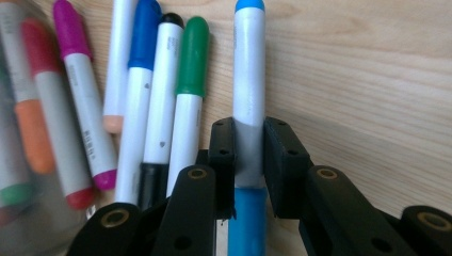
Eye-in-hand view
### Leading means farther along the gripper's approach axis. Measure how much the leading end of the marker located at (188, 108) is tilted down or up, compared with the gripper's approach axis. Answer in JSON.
{"direction": "up", "degrees": 67}

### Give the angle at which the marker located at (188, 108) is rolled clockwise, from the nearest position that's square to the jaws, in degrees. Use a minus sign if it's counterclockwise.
6

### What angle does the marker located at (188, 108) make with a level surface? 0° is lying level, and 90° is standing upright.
1°

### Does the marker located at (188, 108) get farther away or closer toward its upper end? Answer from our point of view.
farther away

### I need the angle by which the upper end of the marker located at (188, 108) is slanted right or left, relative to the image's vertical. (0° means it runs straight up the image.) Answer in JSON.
{"direction": "right", "degrees": 7}

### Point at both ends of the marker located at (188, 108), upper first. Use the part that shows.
(199, 17) and (177, 196)

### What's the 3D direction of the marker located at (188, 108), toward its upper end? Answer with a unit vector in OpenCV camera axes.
x=0.10, y=-0.99, z=0.08

